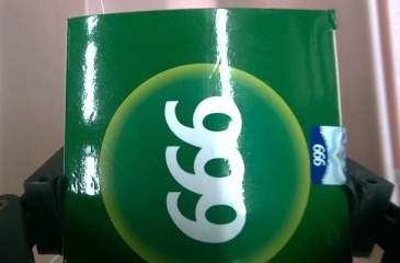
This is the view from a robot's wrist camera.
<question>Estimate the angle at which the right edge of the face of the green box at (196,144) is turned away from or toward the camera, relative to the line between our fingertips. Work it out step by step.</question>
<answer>Normal (right, down, forward): x=0.10, y=0.00, z=-1.00
Line between the fingertips: x=0.99, y=0.01, z=0.13
Result: Toward the camera by 2°</answer>
